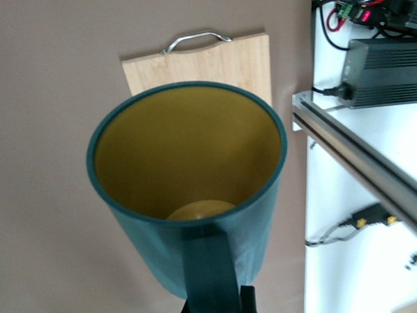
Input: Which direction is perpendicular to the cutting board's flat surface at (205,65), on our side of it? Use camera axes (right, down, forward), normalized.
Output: (0.24, 0.49, -0.84)
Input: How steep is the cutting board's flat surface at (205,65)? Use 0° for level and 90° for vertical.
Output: 0°
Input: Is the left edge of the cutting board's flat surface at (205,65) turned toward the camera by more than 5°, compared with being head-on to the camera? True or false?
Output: true
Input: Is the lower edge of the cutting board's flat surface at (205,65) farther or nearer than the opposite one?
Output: farther
